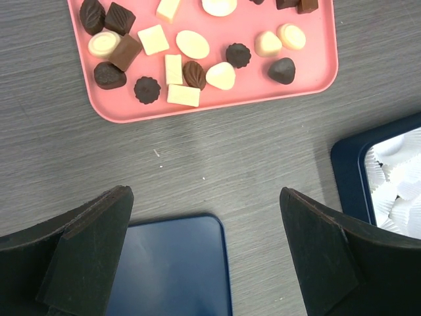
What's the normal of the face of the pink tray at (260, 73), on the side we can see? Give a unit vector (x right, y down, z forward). x=0.16, y=0.12, z=-0.98
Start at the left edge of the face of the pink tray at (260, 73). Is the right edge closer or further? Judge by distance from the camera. Further
